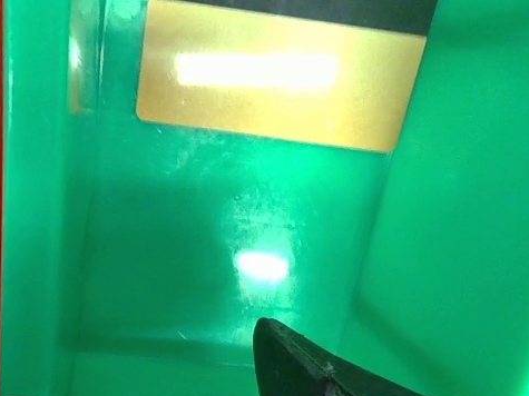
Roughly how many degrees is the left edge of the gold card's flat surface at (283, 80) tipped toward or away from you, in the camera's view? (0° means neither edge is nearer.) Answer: toward me by 17 degrees
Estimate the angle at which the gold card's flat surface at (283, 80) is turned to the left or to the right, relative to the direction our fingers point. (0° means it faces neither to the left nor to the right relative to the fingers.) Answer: to the right by 2 degrees
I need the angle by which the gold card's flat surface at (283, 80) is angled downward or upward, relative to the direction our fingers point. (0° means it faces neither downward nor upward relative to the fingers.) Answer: upward by 29 degrees
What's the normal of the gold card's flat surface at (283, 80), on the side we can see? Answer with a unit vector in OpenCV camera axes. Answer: x=0.26, y=0.22, z=-0.94
